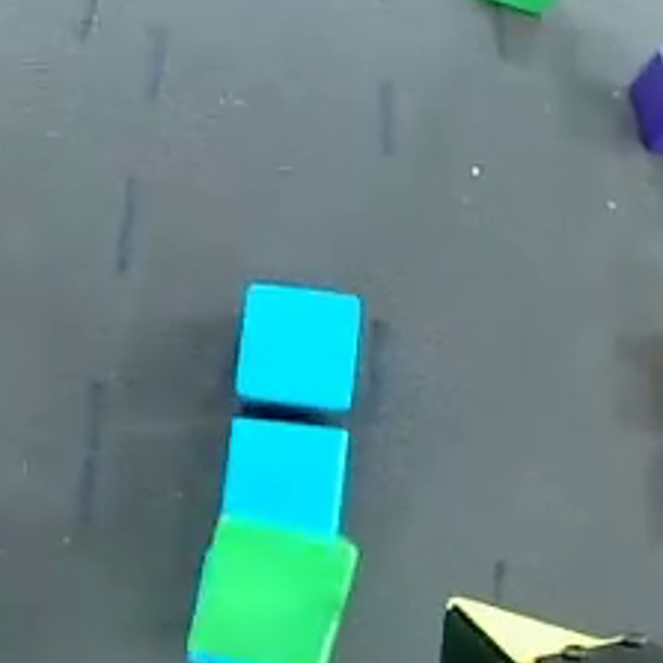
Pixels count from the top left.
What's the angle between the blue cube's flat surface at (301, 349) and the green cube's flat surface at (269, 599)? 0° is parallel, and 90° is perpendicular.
0°.
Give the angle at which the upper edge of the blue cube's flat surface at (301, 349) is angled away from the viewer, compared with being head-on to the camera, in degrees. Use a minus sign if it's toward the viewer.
11
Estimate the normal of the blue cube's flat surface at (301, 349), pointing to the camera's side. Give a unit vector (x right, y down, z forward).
[0.09, -0.22, -0.97]
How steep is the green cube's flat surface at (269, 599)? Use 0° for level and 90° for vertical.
0°.
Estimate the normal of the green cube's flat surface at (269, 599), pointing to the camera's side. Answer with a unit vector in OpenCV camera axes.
[0.10, -0.23, -0.97]
